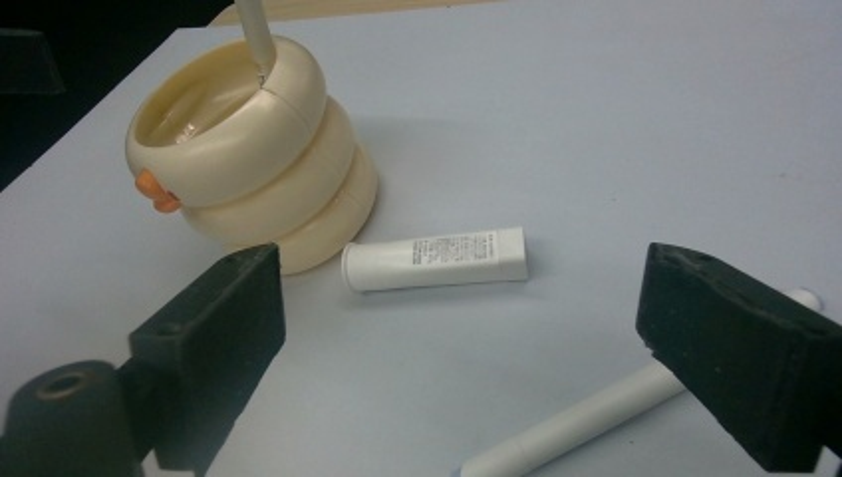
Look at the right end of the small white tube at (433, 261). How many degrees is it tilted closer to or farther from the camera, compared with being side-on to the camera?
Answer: closer by 13 degrees
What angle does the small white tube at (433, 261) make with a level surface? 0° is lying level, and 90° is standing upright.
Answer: 3 degrees
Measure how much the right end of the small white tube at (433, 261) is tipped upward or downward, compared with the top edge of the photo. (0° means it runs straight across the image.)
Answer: up by 6 degrees
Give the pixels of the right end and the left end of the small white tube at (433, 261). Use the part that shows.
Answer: (525, 251) and (342, 272)
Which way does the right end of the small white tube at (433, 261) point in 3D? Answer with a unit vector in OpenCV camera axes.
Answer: x=0.97, y=-0.12, z=-0.23
